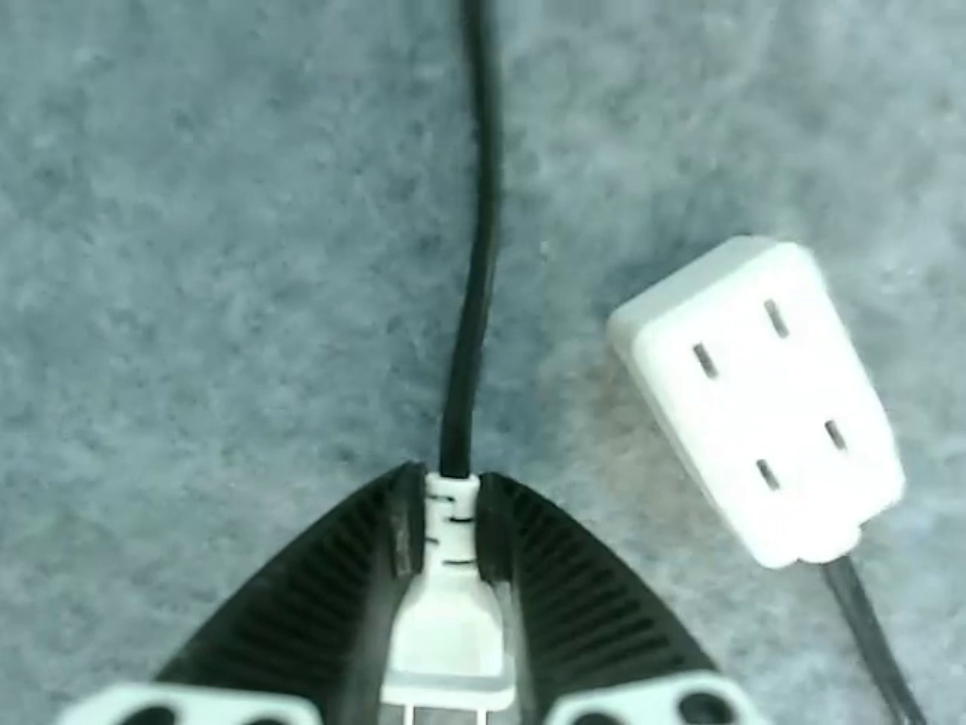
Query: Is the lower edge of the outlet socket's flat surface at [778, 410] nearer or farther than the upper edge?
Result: farther
